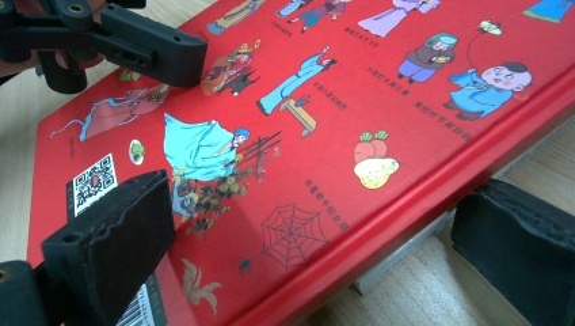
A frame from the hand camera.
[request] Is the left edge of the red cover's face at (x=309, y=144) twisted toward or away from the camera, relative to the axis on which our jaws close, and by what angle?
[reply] 20° away
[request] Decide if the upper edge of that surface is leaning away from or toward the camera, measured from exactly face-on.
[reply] away
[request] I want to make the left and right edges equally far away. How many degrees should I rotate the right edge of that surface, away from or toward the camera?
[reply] turn it 19° away from the camera
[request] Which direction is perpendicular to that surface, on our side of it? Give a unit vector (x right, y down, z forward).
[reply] [-0.32, -0.50, -0.80]
